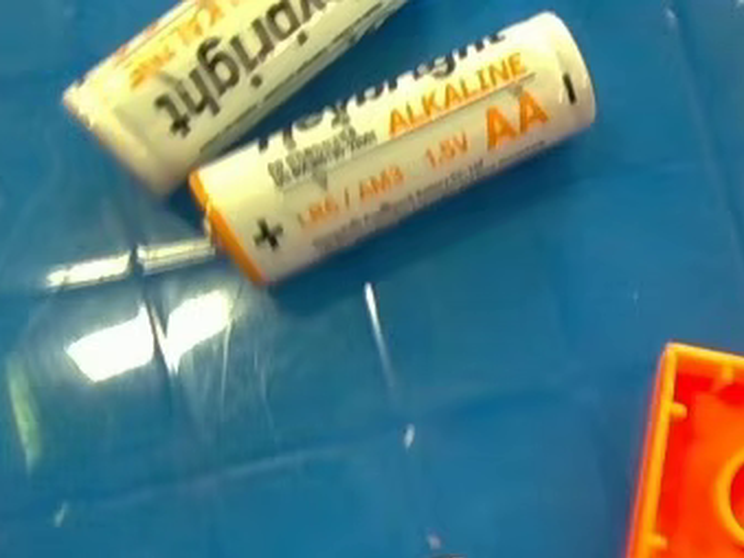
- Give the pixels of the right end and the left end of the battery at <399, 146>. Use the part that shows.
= <581, 55> and <215, 240>
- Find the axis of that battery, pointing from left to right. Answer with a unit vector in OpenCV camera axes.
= x=0.87, y=-0.49, z=0.00
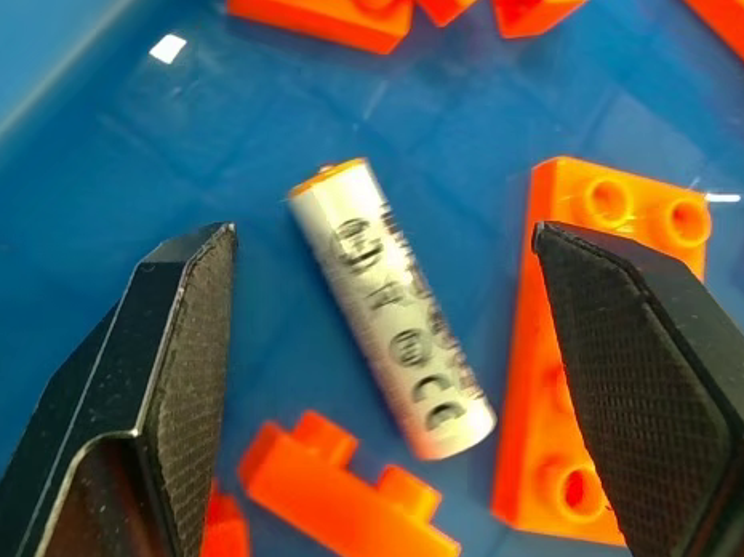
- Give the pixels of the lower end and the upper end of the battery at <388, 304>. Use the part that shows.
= <456, 454> and <324, 167>
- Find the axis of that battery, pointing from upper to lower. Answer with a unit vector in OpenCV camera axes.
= x=0.41, y=0.91, z=0.11
